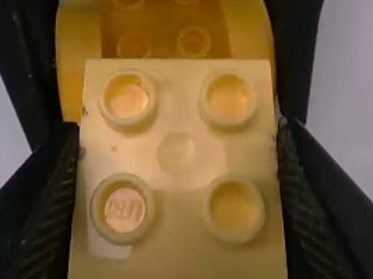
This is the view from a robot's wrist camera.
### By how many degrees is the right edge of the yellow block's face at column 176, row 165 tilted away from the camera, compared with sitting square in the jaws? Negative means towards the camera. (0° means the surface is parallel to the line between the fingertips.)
0

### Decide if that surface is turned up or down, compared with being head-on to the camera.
up

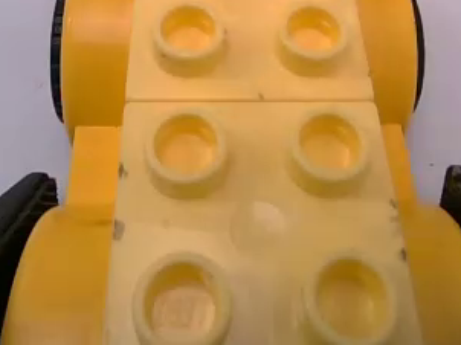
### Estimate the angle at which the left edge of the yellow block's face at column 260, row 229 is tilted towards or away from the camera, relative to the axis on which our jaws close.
towards the camera by 3°

